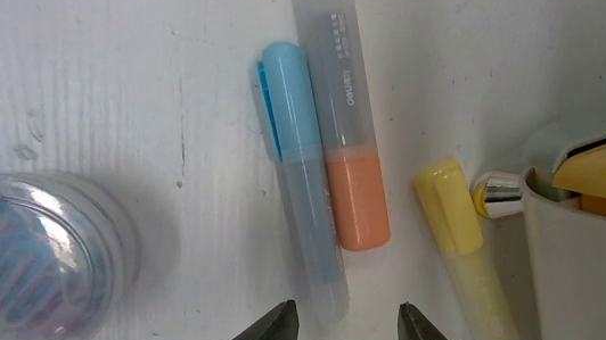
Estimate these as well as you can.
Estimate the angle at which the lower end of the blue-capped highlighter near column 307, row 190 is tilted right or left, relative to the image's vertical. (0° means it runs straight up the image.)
12° right.
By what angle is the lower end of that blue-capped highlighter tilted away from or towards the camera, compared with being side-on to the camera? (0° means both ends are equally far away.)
11° away.
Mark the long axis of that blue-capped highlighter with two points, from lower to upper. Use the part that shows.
column 336, row 322 and column 275, row 43
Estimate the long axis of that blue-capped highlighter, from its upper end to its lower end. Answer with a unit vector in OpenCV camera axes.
(0.20, 0.97, 0.12)
